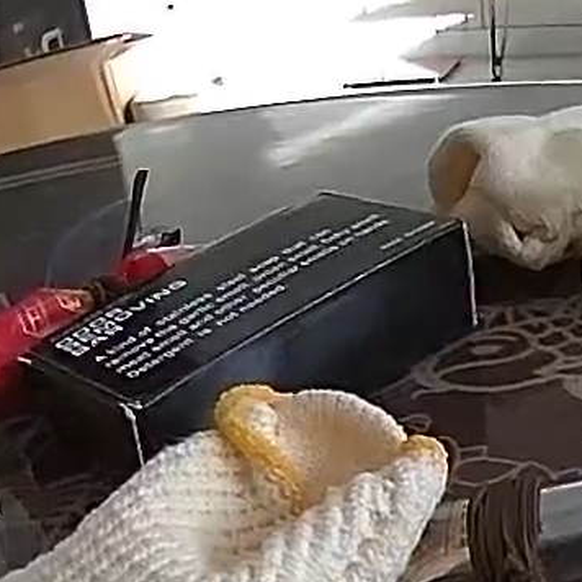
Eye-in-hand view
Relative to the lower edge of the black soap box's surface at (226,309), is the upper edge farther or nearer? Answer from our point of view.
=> farther
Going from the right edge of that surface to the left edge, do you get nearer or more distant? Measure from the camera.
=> more distant
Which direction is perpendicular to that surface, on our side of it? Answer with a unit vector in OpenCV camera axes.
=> [-0.20, -0.88, -0.44]
